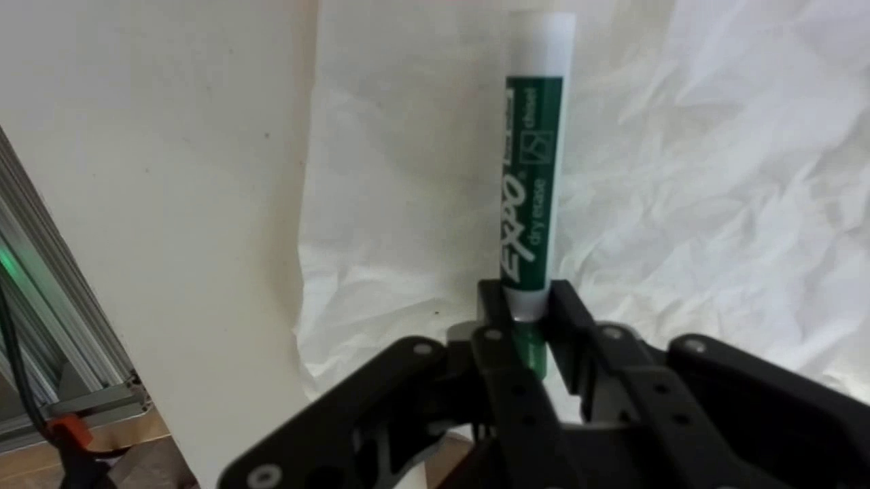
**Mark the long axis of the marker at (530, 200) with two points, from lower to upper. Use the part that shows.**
(521, 375) and (539, 10)

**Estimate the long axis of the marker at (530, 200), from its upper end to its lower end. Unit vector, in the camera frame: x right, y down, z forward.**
[0.03, 0.91, 0.41]

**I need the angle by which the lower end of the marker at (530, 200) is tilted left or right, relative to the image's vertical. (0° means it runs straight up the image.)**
left by 3°

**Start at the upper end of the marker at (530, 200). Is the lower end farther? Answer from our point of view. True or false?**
true

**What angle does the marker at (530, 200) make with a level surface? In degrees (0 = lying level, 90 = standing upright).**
3°

